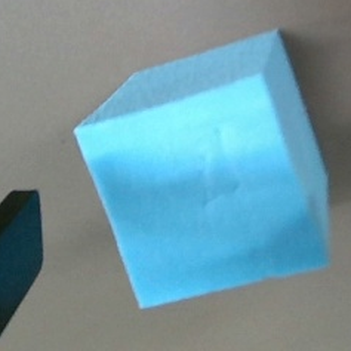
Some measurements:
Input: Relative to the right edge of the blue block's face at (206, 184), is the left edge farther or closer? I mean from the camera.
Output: farther
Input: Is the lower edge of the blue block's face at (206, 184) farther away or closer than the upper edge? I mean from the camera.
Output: farther away
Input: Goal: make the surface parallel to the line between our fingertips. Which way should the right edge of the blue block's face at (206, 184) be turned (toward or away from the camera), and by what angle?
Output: turn it 5° away from the camera
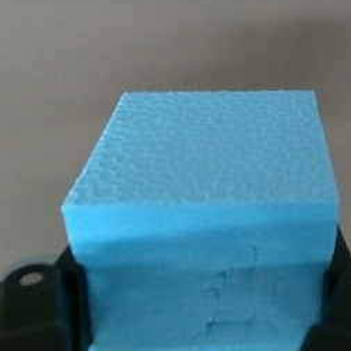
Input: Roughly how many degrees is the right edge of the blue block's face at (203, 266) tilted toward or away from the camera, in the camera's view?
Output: 2° toward
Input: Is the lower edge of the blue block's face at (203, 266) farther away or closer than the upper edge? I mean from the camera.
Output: farther away
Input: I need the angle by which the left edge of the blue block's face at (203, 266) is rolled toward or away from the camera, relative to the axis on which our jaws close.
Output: 2° toward
